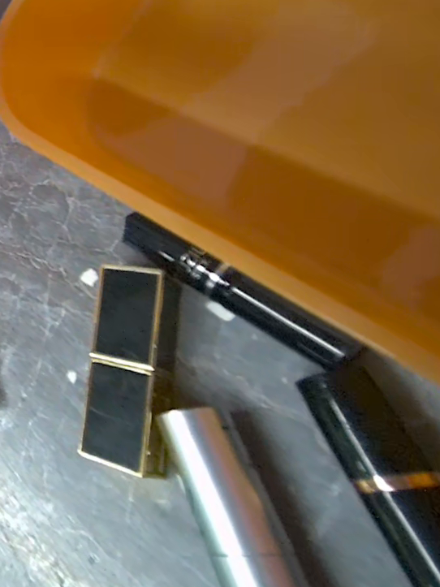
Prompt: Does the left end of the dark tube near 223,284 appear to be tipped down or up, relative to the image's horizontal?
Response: up

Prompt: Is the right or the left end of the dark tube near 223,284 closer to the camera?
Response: the right end

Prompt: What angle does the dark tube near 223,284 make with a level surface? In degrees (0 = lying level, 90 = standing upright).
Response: 0 degrees

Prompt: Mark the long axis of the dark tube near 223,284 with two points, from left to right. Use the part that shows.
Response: 122,222 and 350,361

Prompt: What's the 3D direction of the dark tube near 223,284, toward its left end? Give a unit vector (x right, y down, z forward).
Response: x=-0.77, y=-0.56, z=0.29

